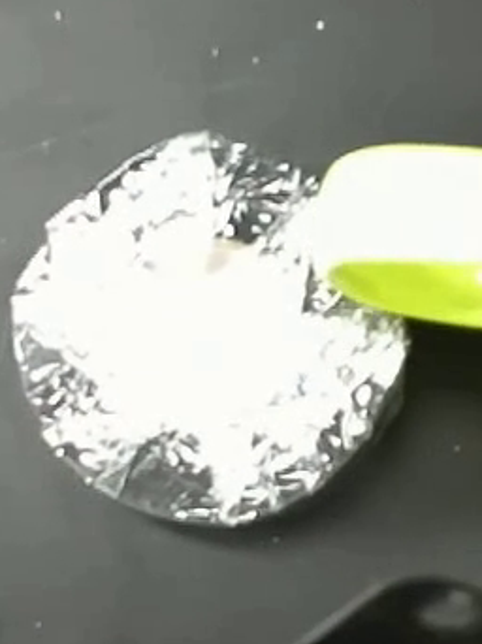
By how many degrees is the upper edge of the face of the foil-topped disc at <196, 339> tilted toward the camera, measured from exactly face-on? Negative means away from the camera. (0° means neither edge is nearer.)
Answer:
-6
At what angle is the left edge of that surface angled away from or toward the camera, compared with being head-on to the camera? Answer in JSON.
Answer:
{"direction": "away", "degrees": 8}
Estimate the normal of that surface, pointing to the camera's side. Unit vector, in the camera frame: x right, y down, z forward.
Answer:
[-0.11, -0.11, -0.99]
